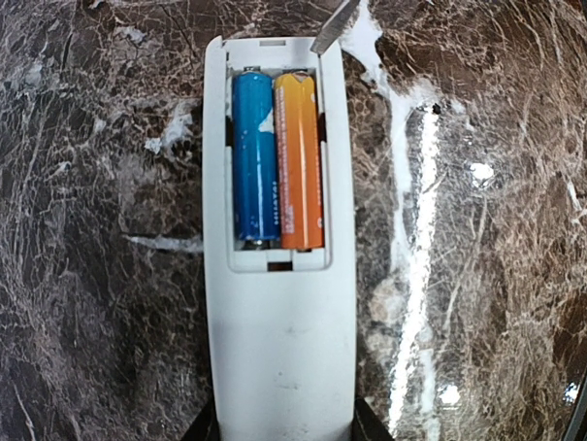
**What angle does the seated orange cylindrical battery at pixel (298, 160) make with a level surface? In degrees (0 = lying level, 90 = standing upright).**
0°

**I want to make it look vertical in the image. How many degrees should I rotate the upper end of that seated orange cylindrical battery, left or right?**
turn it right by 4°

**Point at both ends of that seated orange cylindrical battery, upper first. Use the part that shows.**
(292, 72) and (303, 249)

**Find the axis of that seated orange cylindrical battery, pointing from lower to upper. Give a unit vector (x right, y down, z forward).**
x=-0.05, y=-1.00, z=0.03

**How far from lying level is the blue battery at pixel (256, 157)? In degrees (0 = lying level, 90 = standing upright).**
0°

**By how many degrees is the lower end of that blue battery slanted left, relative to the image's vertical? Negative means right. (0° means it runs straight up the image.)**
-3

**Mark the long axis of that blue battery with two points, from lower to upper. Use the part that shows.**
(261, 242) and (251, 72)

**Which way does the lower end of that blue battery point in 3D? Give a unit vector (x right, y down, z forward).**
x=0.07, y=1.00, z=-0.04

